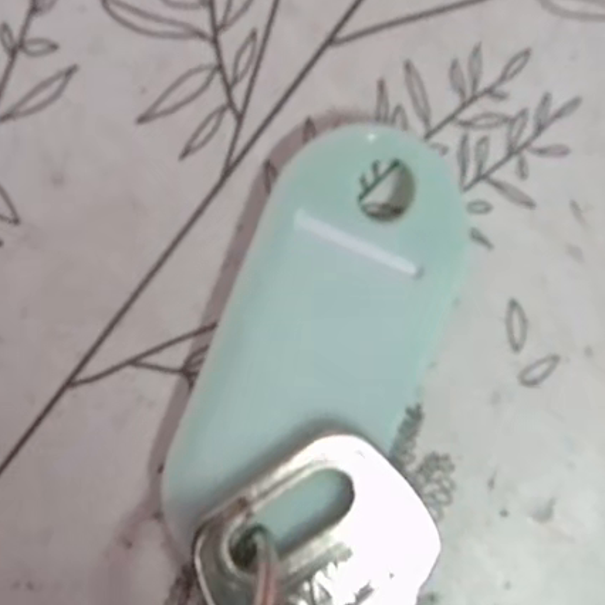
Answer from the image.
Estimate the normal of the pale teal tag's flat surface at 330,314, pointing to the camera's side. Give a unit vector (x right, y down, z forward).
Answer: x=0.18, y=0.10, z=-0.98
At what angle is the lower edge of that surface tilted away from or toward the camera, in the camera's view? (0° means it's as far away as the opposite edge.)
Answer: 7 degrees away.
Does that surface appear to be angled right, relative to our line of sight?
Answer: Yes.
